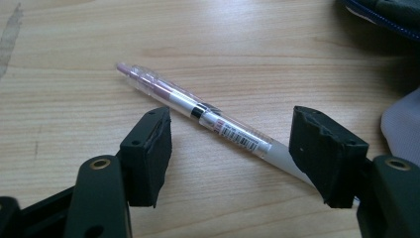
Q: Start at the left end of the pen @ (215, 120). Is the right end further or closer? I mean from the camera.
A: closer
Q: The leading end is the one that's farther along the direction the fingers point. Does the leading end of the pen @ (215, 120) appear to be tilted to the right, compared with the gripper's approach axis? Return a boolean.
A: false
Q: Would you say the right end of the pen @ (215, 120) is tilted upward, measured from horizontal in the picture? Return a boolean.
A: false
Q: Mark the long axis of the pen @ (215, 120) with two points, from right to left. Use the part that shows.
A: (315, 177) and (117, 64)
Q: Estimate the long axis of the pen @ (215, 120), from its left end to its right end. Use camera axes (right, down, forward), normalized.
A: x=0.86, y=0.49, z=-0.15
